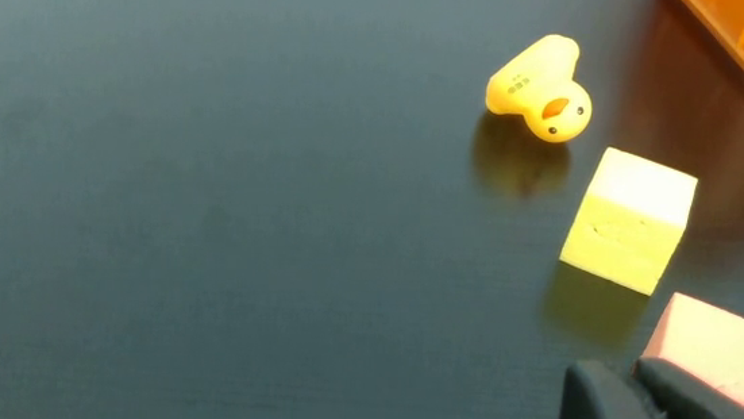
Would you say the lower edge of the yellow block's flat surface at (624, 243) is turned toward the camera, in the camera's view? no
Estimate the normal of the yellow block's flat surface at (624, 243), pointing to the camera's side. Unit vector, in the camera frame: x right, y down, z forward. [-0.40, 0.51, -0.76]
